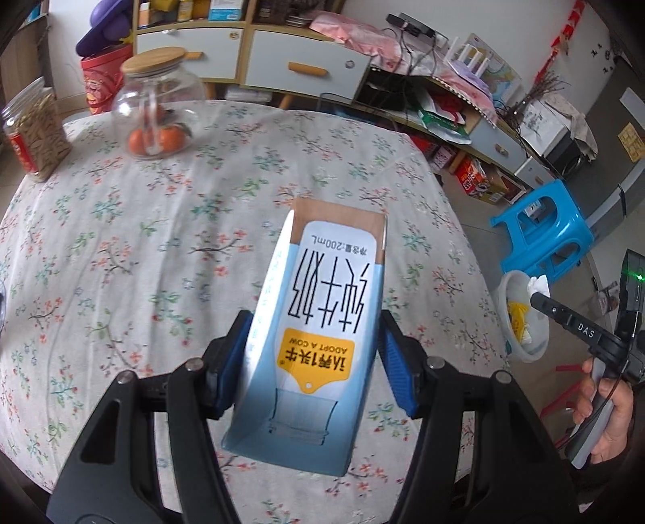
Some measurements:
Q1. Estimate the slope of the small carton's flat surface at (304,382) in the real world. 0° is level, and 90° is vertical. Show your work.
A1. Normal (right, down, forward): [0.13, -0.44, -0.89]
Up: [0.31, -0.46, -0.84]
Result: 11°

